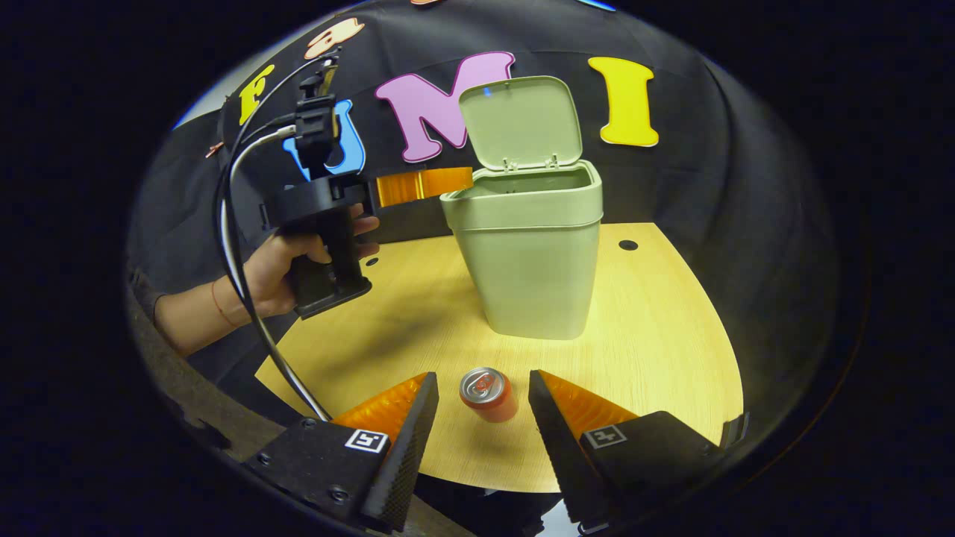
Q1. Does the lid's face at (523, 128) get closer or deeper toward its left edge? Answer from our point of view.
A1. Deeper

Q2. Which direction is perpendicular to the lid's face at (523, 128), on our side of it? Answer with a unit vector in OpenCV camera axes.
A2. (-0.35, 0.64, -0.69)

